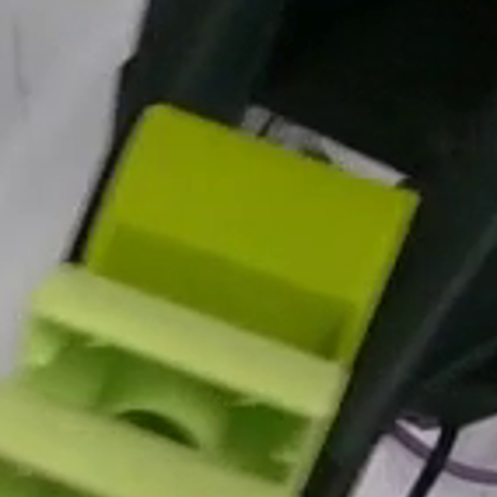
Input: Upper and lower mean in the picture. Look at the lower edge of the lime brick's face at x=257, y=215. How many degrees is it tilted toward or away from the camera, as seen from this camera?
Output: Toward by 29 degrees
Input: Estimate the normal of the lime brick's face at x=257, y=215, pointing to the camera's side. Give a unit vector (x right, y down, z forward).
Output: [0.05, -0.46, -0.88]
